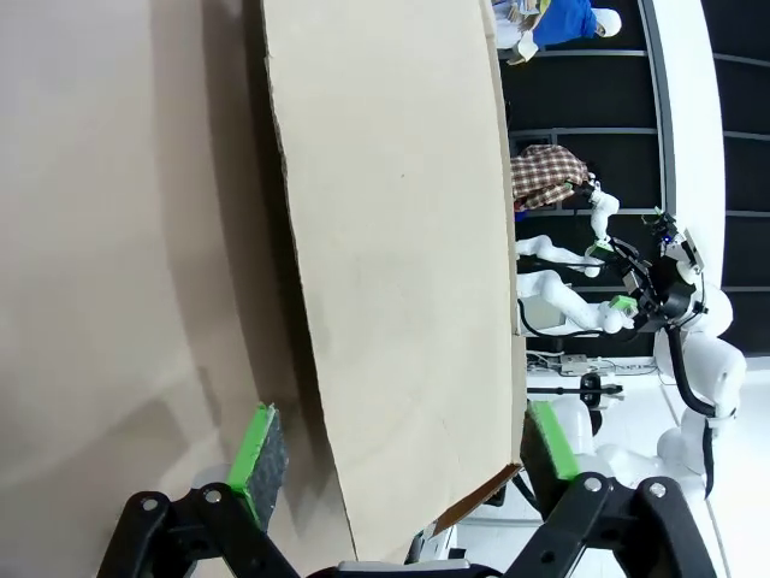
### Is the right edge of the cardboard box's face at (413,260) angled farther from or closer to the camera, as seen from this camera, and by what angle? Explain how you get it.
Normal (right, down, forward): (0.61, 0.12, -0.78)
Result: 41° farther

